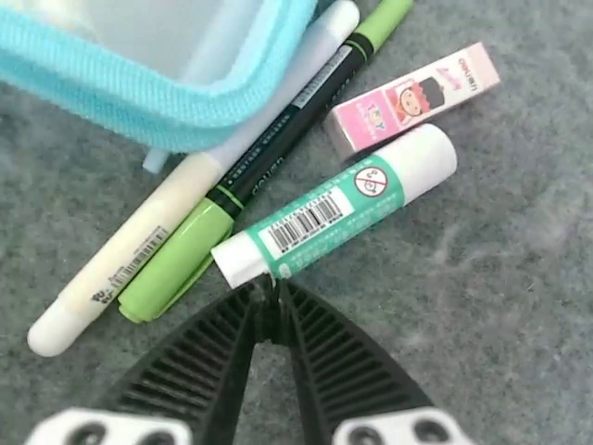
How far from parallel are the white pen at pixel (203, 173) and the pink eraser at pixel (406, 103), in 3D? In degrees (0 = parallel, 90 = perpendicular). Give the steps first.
Ends: upper (360, 10); lower (32, 350)
Axis, lower to upper (right, down, forward): [0.66, -0.74, 0.16]
Other ends: right (492, 59); left (331, 140)
Other axis, left to right: [0.86, -0.47, 0.19]
Result: 20 degrees.
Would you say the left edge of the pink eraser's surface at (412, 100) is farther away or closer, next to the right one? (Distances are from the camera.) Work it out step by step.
Normal (right, down, forward): [0.19, -0.05, -0.98]
Result: Closer.
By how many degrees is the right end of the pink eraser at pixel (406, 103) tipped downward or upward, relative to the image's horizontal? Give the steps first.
Ends: right (492, 59); left (331, 140)
Result: 27 degrees up.
